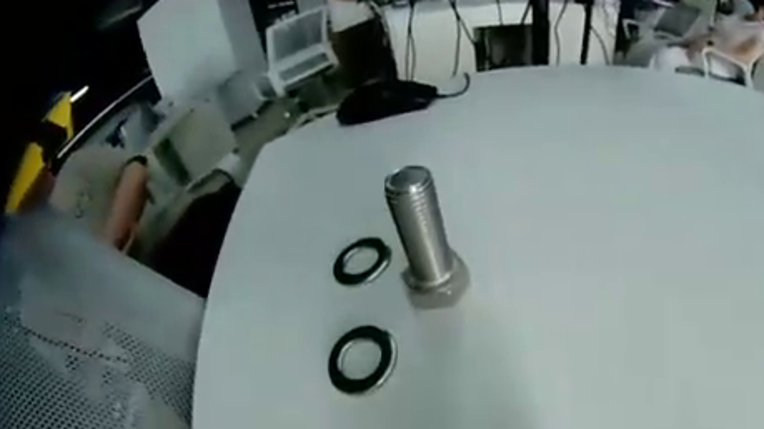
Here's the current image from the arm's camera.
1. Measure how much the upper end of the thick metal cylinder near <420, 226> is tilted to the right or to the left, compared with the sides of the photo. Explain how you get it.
Ends: upper <403, 167>; lower <438, 285>
Result: Left by 17°.
